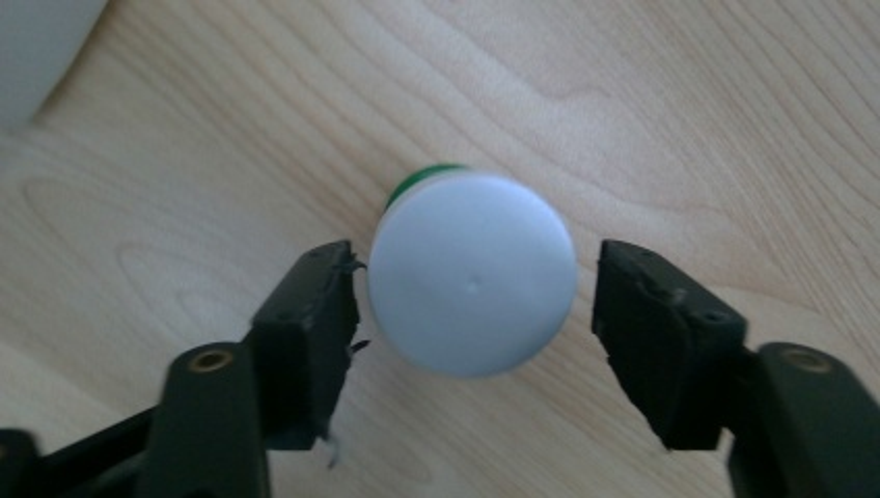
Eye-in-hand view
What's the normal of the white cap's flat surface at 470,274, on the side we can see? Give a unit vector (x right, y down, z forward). (0.07, 0.23, -0.97)
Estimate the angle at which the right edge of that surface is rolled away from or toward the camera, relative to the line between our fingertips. 4° away.
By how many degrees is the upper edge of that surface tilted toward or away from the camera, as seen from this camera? 17° toward.
